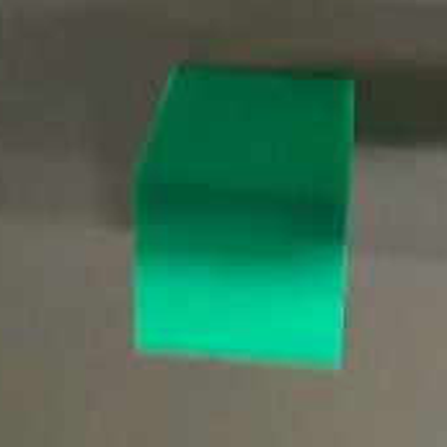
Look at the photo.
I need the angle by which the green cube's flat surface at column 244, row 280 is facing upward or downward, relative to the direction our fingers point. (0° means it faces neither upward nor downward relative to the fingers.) 5 degrees down
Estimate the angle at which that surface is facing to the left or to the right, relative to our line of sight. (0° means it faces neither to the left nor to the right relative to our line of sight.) 10 degrees left
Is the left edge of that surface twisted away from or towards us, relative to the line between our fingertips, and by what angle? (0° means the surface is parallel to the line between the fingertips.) 6 degrees away
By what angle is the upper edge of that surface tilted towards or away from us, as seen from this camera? 36 degrees towards
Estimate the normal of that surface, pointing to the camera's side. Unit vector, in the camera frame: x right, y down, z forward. [-0.17, 0.54, -0.83]
